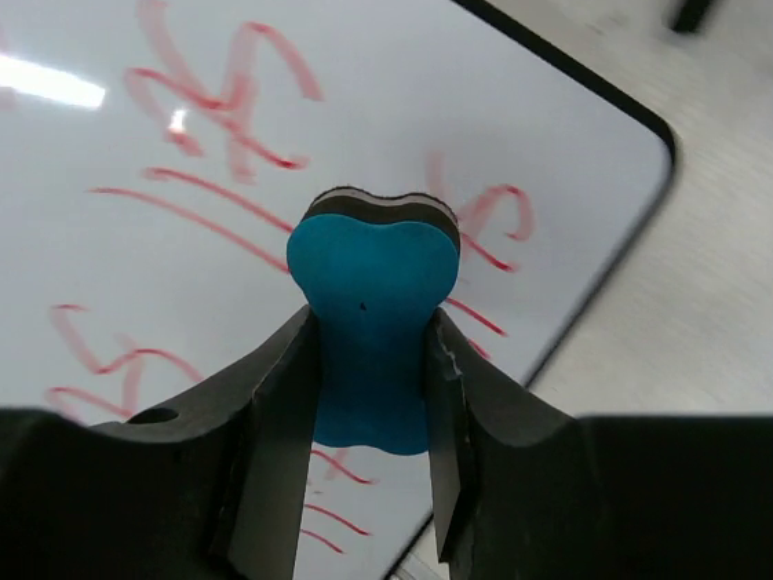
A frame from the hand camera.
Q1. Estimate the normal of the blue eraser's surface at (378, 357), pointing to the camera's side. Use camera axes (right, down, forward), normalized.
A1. x=-0.05, y=0.56, z=-0.83

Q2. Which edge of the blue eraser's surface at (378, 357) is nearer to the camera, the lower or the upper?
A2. Upper.

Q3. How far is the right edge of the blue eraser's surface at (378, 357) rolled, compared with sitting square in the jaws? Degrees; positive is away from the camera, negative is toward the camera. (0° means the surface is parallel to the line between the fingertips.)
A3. -2

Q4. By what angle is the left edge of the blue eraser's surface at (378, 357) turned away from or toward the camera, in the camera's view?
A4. Away by 5°.

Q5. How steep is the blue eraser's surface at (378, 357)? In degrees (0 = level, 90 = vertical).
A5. 29°.

